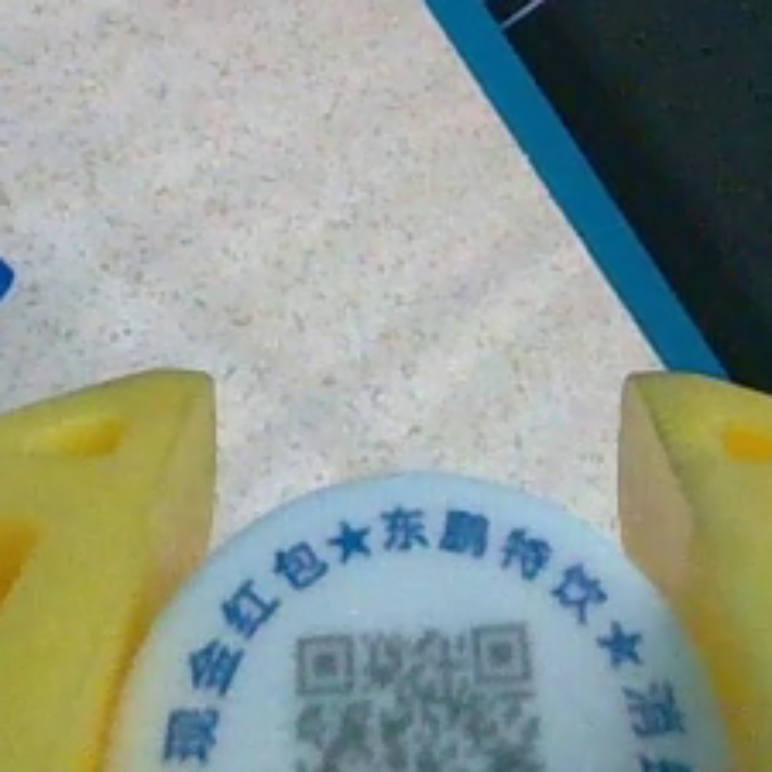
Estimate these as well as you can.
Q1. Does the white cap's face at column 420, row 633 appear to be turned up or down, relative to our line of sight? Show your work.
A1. Normal (right, down, forward): (0.01, -0.59, -0.81)
Result: Up

